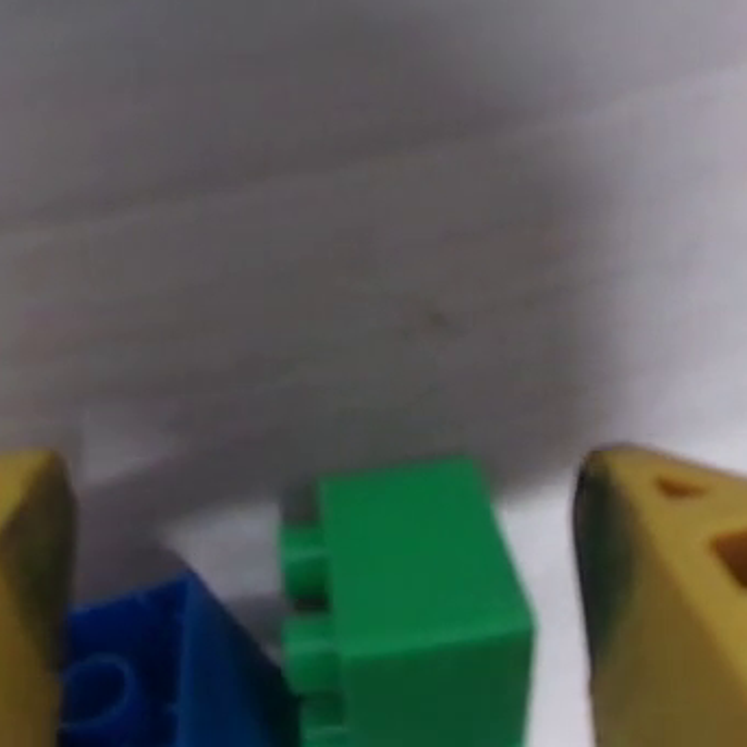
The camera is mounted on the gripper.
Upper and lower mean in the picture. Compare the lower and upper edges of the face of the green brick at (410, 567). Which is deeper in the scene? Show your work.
Normal (right, down, forward): x=-0.12, y=-0.88, z=-0.47
Result: upper
